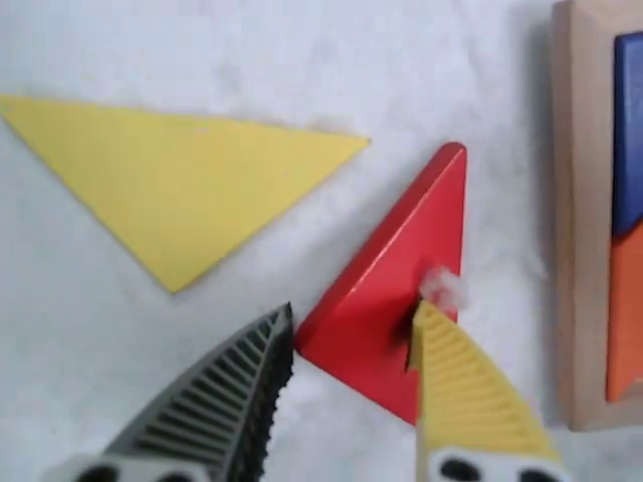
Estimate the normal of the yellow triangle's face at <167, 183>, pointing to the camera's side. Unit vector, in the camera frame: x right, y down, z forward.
x=0.01, y=0.28, z=-0.96
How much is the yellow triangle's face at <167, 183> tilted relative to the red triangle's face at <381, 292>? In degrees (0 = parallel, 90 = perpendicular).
12 degrees.
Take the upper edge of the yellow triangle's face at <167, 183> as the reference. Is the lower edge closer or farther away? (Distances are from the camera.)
Farther away.
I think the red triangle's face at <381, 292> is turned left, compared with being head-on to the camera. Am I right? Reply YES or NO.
NO
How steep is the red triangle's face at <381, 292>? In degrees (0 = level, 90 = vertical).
12 degrees.
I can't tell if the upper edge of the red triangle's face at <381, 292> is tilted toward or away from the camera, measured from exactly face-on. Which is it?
Toward.
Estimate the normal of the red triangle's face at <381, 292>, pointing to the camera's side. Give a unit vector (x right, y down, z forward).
x=0.20, y=0.33, z=-0.92
